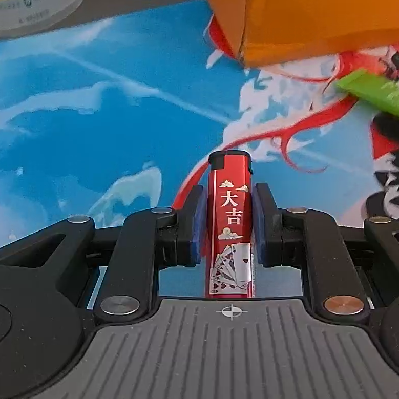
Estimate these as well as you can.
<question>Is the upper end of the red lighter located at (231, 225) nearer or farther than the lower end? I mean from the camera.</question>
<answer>farther</answer>
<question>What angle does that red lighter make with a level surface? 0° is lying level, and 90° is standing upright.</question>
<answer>10°</answer>
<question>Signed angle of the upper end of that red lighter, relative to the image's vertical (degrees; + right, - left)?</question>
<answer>0</answer>
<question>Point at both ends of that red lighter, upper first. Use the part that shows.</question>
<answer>(231, 150) and (230, 298)</answer>
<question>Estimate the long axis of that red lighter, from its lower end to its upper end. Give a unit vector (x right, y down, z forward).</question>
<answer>[0.05, -0.93, 0.36]</answer>
